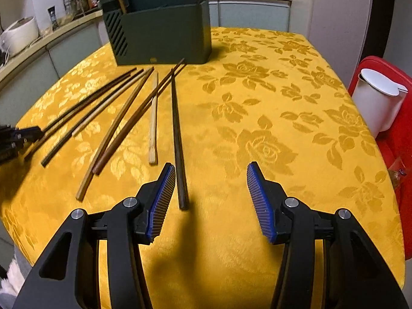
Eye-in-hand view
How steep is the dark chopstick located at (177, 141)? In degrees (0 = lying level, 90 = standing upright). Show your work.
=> Ends: lower (185, 210); upper (173, 72)
Axis, upper to lower (right, down, forward): (0.17, 0.77, -0.62)
Up: (-0.07, -0.60, -0.80)
Result: 1°
